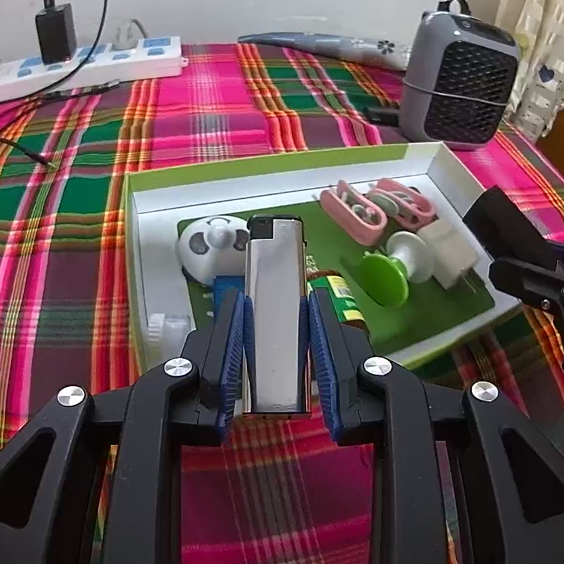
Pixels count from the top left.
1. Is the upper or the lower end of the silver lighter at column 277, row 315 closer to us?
The lower end
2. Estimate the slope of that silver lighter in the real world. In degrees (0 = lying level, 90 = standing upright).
13 degrees
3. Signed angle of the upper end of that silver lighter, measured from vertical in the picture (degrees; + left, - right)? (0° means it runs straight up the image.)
-1
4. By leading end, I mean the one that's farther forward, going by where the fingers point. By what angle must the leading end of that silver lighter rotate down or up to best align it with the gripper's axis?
Turn it down by 43 degrees
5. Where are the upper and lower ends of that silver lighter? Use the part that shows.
column 278, row 215 and column 275, row 415
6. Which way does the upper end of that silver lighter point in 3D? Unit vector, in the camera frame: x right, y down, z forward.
x=0.01, y=-0.94, z=0.34
